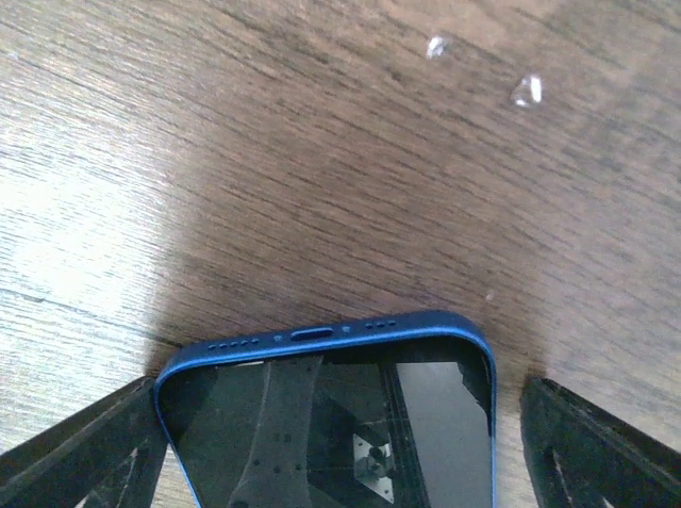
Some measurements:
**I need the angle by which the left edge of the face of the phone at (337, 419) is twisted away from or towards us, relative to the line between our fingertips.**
1 degree towards

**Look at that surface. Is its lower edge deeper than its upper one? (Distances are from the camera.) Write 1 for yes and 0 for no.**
1

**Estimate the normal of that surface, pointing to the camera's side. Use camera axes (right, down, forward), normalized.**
(0.00, 0.34, -0.94)

